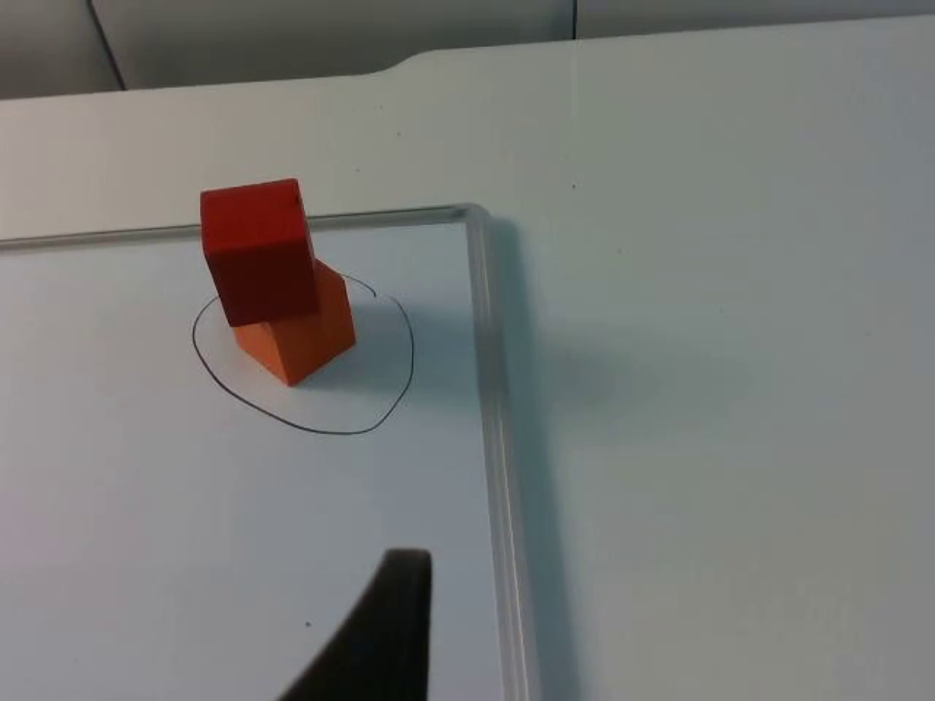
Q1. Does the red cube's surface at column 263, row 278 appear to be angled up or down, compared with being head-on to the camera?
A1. Down

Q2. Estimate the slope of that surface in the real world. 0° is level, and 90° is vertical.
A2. 89 degrees

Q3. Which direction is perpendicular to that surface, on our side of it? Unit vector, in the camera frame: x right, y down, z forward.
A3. [0.17, 0.72, -0.67]

